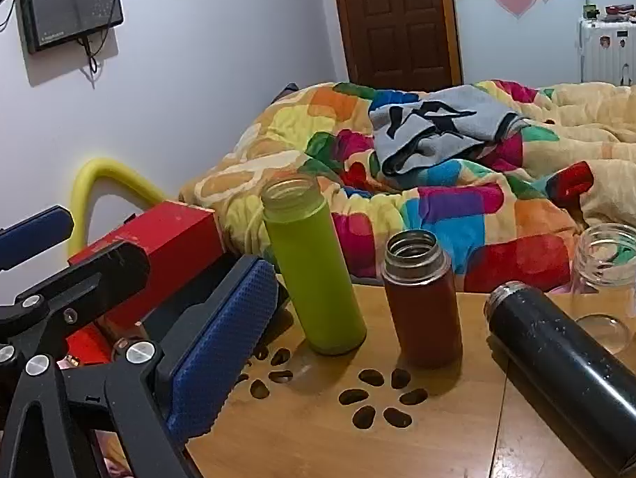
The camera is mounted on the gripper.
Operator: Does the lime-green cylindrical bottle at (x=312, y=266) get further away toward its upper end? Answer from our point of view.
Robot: no
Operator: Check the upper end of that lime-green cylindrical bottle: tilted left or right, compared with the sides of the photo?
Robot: left
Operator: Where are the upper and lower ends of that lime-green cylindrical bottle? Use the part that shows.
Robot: (x=289, y=177) and (x=341, y=353)
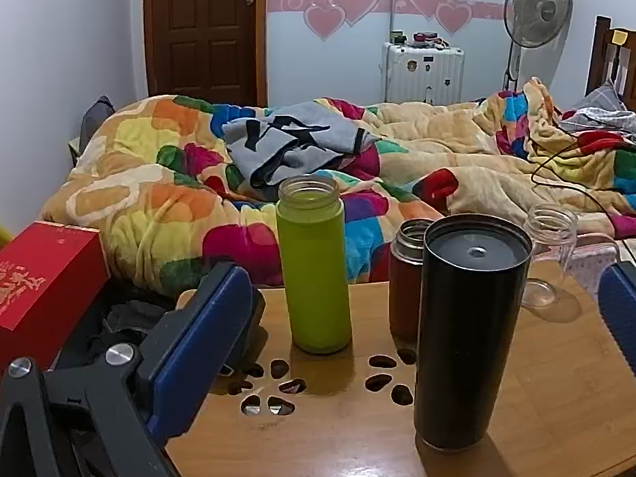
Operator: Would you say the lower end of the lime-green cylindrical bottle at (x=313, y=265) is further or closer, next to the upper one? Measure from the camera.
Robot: further
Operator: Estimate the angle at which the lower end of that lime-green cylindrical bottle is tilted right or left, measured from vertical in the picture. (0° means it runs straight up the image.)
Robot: right by 5°
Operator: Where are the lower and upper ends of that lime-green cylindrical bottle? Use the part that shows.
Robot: (x=323, y=354) and (x=307, y=176)
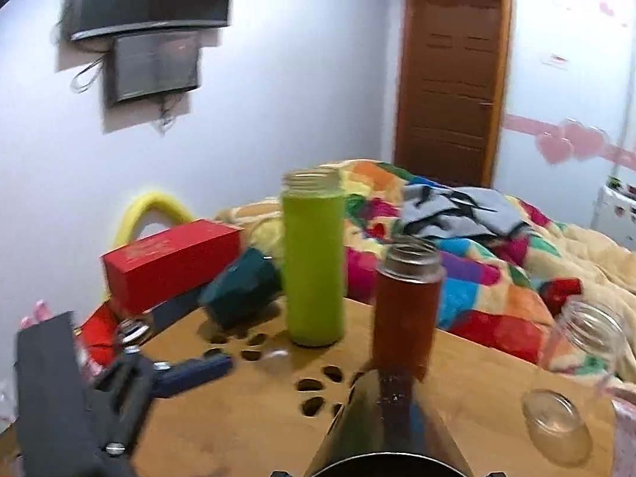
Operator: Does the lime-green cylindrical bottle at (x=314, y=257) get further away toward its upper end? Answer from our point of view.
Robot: no
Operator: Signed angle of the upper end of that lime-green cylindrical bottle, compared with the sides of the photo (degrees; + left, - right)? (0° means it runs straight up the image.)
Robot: 1
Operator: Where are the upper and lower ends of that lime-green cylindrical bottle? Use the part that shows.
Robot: (x=313, y=168) and (x=318, y=346)
